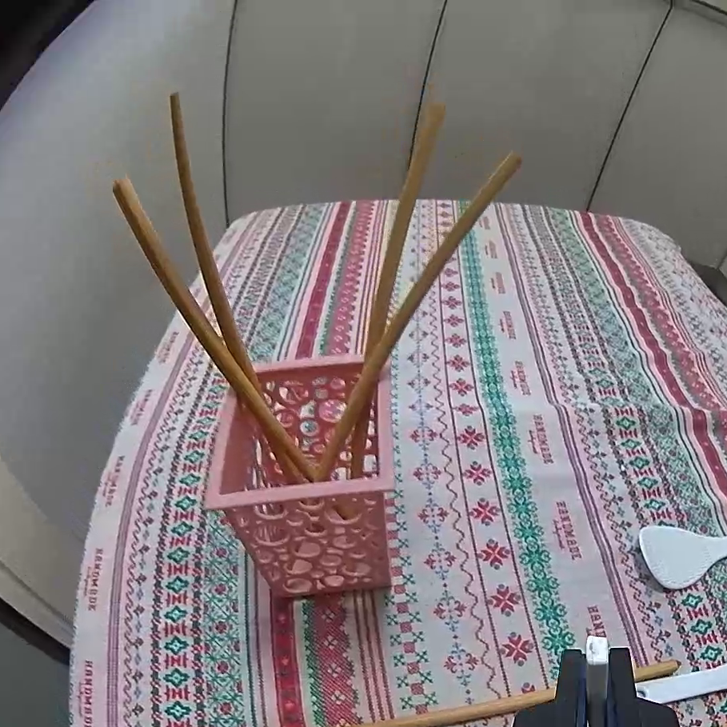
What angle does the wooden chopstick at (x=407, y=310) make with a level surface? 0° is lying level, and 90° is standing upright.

52 degrees

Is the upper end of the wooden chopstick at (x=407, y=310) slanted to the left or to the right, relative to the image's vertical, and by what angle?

right by 31 degrees

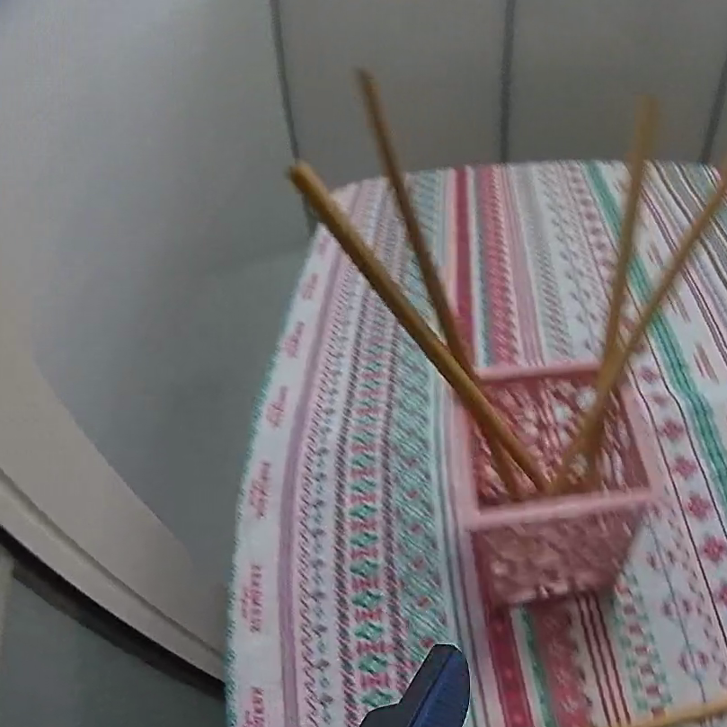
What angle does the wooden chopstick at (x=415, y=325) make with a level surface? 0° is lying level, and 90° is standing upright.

55 degrees

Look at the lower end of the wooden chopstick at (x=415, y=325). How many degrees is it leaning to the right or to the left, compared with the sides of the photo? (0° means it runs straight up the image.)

right by 38 degrees

